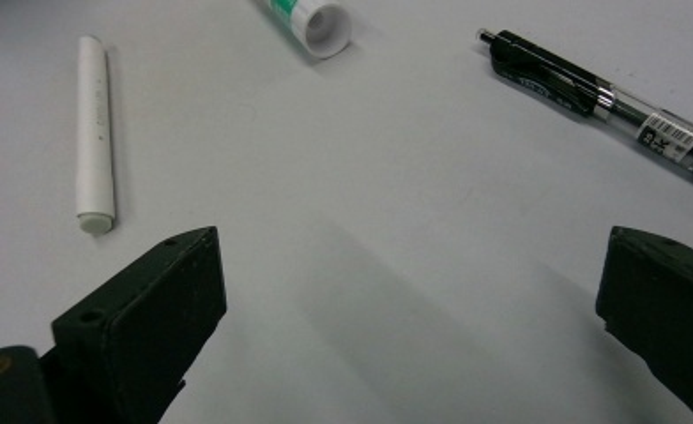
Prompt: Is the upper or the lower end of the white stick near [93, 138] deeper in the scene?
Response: upper

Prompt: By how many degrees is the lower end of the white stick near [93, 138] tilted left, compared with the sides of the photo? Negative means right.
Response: -1

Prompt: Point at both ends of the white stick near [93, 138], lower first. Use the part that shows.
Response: [95, 232] and [91, 37]

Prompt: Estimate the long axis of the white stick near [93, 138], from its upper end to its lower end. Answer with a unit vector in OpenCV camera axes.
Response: [0.37, 0.73, -0.57]

